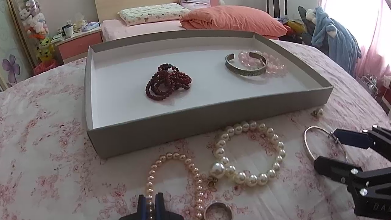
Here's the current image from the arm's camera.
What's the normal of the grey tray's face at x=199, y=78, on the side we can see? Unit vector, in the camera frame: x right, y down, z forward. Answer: (0.10, -0.76, -0.64)
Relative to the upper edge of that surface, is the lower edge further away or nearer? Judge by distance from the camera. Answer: Nearer
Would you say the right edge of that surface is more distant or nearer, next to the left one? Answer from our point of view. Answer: More distant
